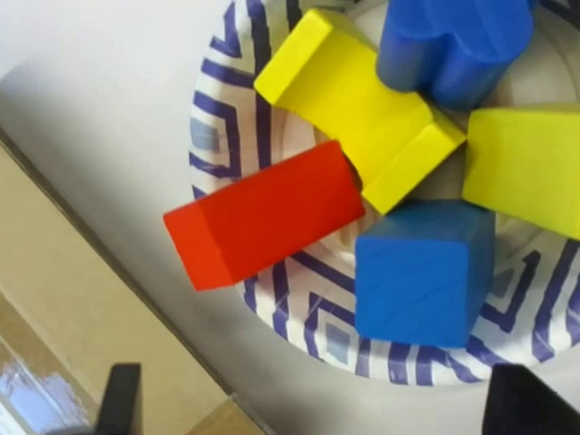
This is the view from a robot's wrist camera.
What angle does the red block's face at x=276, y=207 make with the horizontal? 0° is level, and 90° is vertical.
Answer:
55°
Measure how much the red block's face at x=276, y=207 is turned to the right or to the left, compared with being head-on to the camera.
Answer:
right by 29°
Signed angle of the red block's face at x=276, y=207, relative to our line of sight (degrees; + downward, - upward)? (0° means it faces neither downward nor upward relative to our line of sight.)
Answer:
-6
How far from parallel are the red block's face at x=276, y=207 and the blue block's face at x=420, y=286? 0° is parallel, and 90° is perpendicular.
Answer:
52°
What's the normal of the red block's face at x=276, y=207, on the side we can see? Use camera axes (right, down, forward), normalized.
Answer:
[0.51, -0.08, -0.86]
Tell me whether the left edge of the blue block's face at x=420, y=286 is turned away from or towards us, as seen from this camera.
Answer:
away
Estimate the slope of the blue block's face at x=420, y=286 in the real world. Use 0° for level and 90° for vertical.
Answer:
3°
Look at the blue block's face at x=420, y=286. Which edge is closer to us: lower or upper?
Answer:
upper
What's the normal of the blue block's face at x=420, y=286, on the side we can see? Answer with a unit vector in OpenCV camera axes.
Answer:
[-0.33, 0.19, -0.93]
